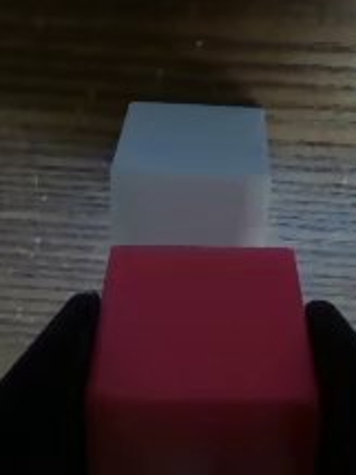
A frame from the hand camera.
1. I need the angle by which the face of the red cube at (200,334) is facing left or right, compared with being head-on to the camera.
right by 2°
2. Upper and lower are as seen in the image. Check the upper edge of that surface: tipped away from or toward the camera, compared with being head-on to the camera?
away from the camera
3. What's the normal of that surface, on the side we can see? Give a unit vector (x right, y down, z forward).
(0.01, -0.73, -0.68)
